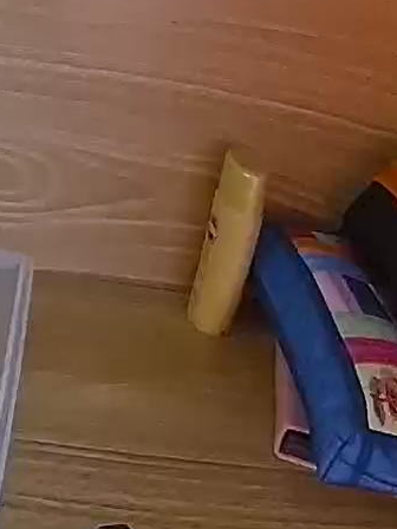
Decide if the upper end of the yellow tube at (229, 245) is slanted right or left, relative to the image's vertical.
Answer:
right
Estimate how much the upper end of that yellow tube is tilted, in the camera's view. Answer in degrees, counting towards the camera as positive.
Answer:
23
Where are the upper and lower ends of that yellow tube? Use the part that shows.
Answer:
(247, 156) and (206, 333)
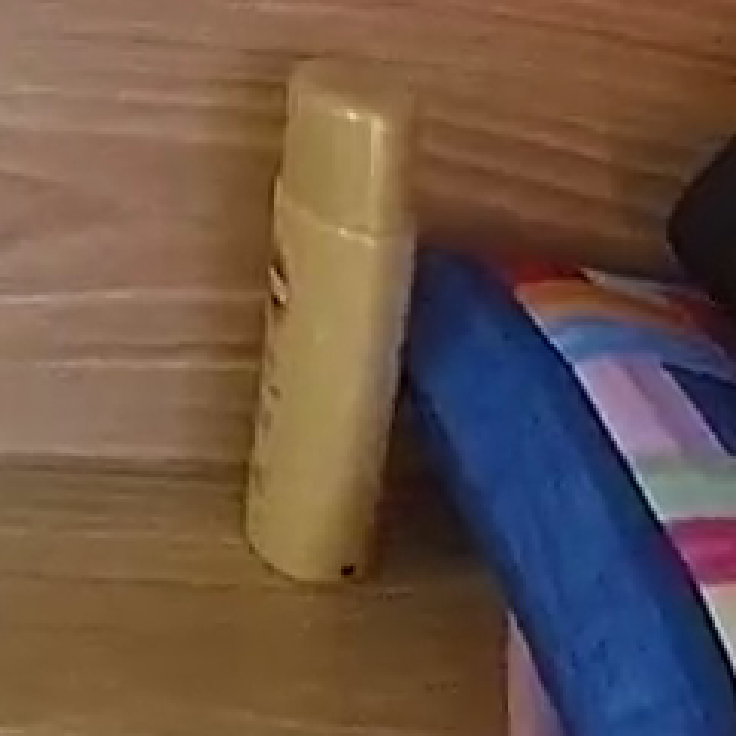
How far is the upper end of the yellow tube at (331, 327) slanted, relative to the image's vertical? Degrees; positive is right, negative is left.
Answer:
5
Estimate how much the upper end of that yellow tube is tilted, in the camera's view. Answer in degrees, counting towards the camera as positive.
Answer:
20
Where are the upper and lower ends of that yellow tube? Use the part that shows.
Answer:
(349, 70) and (304, 585)
